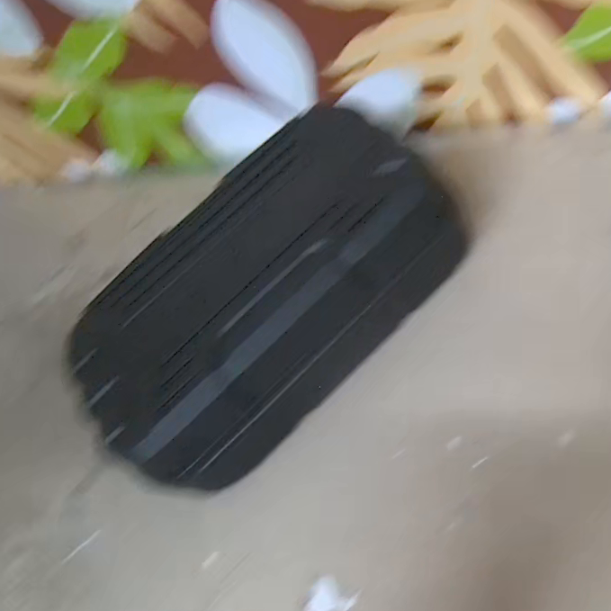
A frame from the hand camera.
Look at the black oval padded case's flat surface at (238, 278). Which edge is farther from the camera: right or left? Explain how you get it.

Normal (right, down, forward): x=-0.56, y=-0.54, z=-0.63
Result: The left edge

